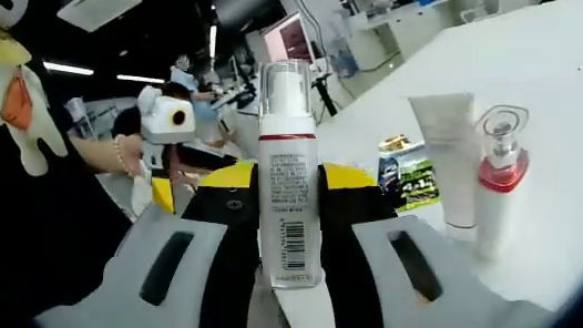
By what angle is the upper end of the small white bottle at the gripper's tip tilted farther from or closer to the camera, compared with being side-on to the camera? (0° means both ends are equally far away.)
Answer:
4 degrees closer to the camera
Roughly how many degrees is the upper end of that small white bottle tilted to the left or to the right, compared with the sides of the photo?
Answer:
3 degrees to the left
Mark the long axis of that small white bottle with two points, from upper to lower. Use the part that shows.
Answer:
(282, 61) and (295, 287)
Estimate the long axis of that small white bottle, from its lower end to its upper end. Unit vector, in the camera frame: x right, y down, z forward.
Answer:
x=-0.06, y=-1.00, z=0.00
